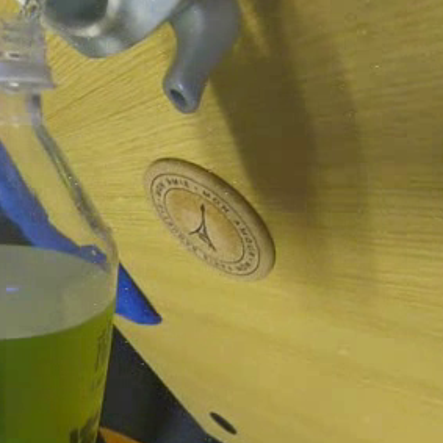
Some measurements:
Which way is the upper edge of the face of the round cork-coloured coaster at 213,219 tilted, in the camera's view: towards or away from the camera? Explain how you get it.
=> Normal (right, down, forward): x=-0.54, y=0.65, z=-0.54
Result: towards the camera
